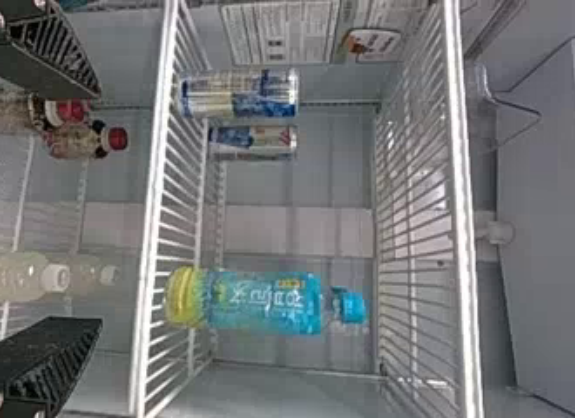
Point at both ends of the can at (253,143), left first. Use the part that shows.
(209,143) and (297,142)
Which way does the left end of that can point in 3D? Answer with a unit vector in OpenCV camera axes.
x=-1.00, y=-0.01, z=-0.01
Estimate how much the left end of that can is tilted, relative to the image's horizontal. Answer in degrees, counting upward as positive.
-1
